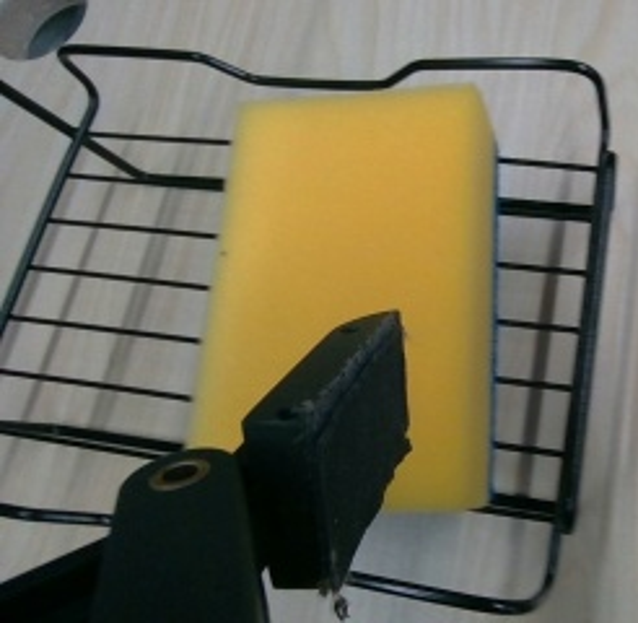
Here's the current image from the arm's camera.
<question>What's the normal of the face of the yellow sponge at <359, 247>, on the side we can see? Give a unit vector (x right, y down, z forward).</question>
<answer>[-0.44, -0.19, -0.88]</answer>
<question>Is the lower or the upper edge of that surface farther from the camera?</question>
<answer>the upper edge</answer>
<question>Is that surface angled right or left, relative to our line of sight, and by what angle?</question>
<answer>24° left</answer>
